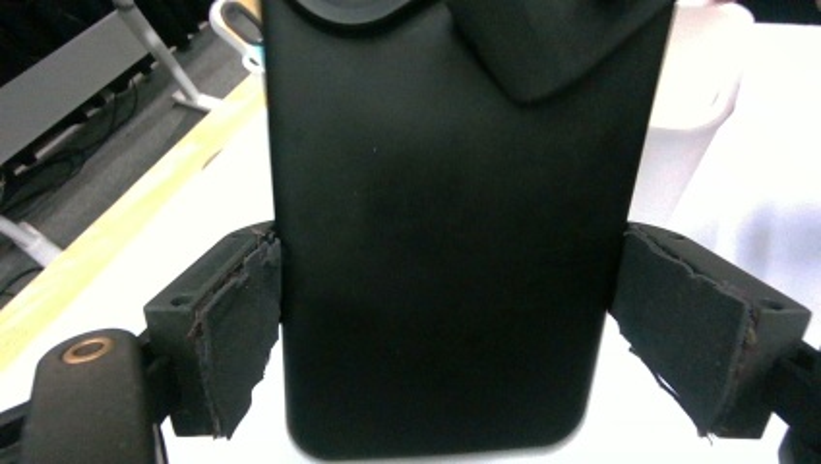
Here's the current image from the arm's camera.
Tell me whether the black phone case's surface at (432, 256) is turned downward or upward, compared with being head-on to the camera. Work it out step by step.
Normal (right, down, forward): x=0.03, y=0.27, z=-0.96
Result: Downward.
